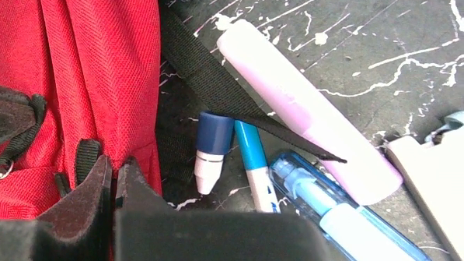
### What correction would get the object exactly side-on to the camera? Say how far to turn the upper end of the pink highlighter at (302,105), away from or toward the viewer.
Turn it 7 deg toward the viewer.

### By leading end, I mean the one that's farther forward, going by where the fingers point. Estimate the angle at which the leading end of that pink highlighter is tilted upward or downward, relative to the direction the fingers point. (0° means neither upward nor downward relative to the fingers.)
14 deg up.

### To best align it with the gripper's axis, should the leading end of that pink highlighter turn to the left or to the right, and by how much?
Turn it 33 deg right.

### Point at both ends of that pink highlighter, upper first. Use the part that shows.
(228,28) and (388,195)

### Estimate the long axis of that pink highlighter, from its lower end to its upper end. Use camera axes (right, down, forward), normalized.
[-0.61, -0.77, 0.18]

